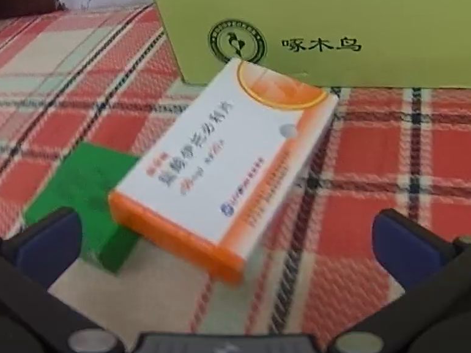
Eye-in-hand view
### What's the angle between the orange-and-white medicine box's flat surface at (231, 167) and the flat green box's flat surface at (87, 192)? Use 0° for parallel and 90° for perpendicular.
16°

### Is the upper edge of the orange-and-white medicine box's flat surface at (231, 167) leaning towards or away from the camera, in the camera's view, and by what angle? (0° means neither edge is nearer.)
37° away

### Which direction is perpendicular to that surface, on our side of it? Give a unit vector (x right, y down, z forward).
[0.06, -0.59, -0.81]

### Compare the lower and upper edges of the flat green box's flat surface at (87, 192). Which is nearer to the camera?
lower

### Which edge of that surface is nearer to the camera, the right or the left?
right

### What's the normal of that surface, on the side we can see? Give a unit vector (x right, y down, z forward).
[-0.21, -0.64, -0.74]

